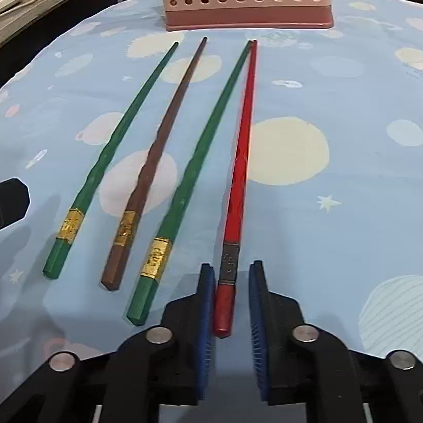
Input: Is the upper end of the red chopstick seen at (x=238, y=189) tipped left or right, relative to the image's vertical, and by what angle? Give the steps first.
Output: Ends: upper (x=255, y=41); lower (x=220, y=337)
Result: Right by 7°
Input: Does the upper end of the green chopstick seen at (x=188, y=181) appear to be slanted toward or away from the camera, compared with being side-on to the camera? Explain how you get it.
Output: Ends: upper (x=250, y=41); lower (x=133, y=324)
Axis, lower to upper (right, down, forward): x=0.26, y=-0.80, z=0.54
Result: Away from the camera
